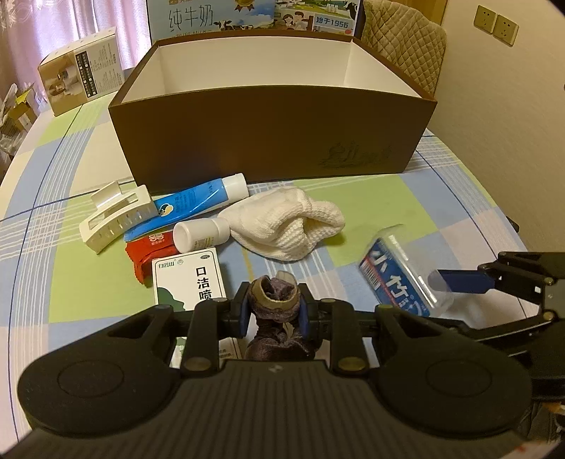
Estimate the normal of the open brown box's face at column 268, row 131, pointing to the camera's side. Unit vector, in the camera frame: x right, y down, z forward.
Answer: x=0.19, y=0.82, z=-0.54
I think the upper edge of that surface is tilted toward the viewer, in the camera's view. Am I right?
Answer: yes
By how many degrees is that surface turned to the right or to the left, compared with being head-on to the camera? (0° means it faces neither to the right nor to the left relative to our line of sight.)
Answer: 11 deg right
